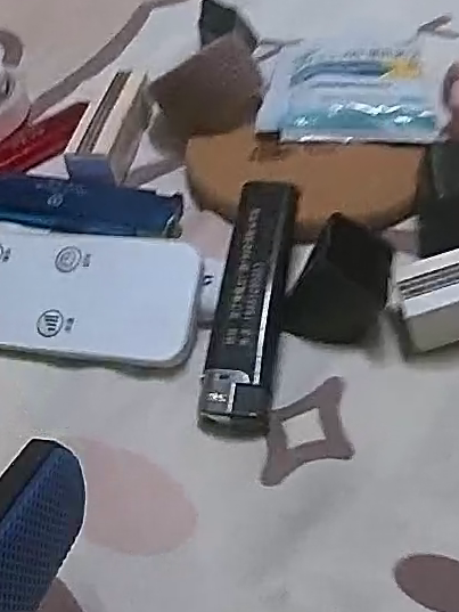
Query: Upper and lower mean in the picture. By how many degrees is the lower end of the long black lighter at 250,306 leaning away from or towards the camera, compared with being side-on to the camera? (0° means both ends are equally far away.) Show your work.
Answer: Ends: lower 230,431; upper 272,181
Axis, upper to lower (right, down, forward): x=-0.16, y=0.84, z=-0.51
Result: Towards by 32 deg
